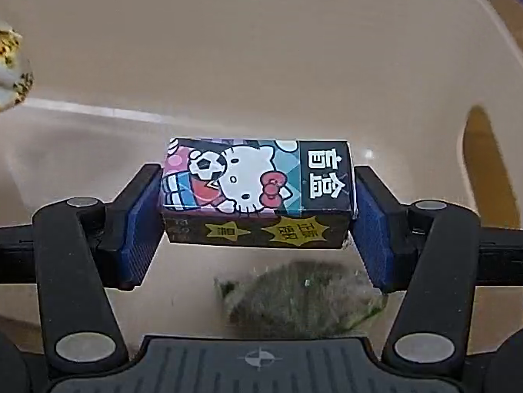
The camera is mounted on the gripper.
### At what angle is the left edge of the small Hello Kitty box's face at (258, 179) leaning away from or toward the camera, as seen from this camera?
1° toward.

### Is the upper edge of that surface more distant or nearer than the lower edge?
More distant.

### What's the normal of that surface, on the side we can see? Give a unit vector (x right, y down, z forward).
(0.02, -0.53, -0.85)

